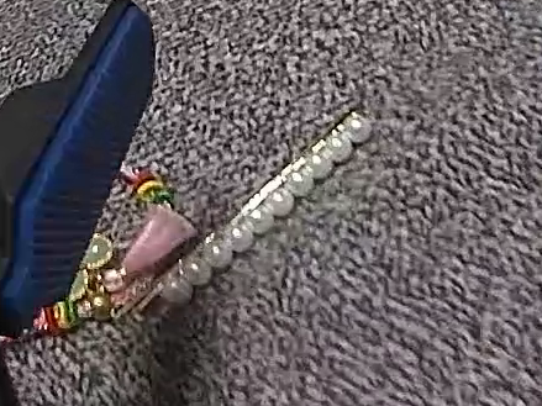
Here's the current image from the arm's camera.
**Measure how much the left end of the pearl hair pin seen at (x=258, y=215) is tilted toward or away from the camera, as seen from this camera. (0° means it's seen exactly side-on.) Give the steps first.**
Ends: left (x=147, y=309); right (x=365, y=115)
Axis, right to left (right, down, forward): [-0.72, 0.68, -0.14]
Result: 7° toward

